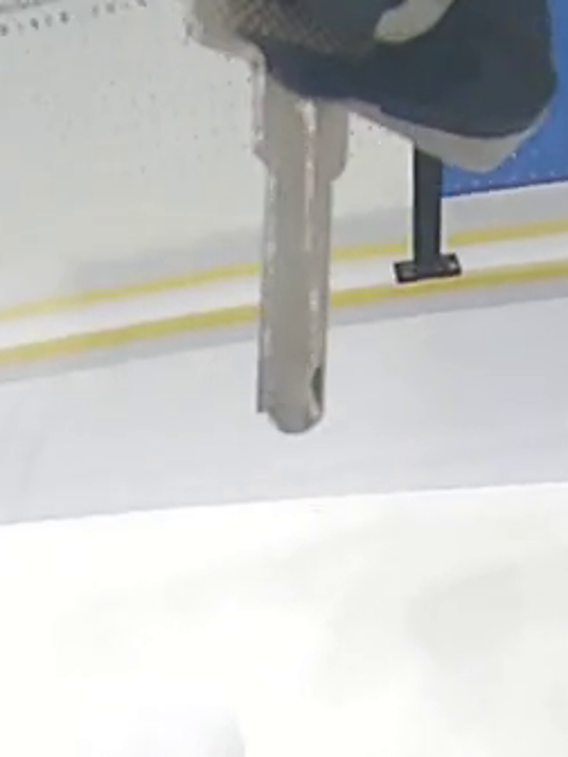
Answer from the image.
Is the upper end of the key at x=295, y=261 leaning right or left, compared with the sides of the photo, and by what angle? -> 2° right
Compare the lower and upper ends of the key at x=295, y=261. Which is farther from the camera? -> upper
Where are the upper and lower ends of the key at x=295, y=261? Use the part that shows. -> x=301, y=68 and x=289, y=433
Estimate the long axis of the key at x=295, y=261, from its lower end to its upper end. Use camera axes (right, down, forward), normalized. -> x=0.01, y=-0.91, z=0.40
